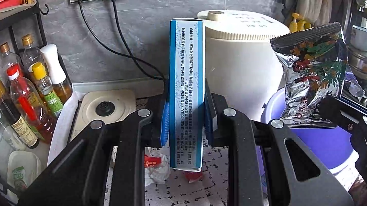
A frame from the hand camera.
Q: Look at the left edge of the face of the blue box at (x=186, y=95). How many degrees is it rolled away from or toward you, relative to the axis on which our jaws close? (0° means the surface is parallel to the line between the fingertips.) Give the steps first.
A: Normal (right, down, forward): (0.02, 0.20, -0.98)
Line between the fingertips: (1.00, 0.00, 0.01)
Result: toward by 1 degree
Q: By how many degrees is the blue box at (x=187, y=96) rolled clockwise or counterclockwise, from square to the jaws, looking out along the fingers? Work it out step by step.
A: Ends: upper (x=187, y=18); lower (x=186, y=172)
Axis, lower to upper (right, down, forward): (0.00, -0.98, -0.19)
Fingers: (0.00, -0.60, 0.80)
Result: 0 degrees
